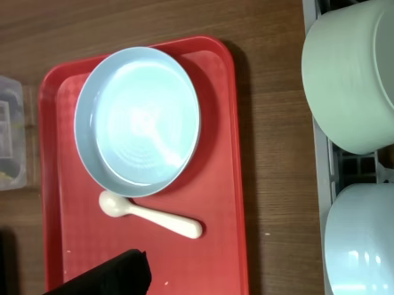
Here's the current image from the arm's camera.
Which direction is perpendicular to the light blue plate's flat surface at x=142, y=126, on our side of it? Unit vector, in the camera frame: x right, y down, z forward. (-0.52, -0.03, -0.85)
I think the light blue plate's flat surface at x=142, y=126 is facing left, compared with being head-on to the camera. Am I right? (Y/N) Y
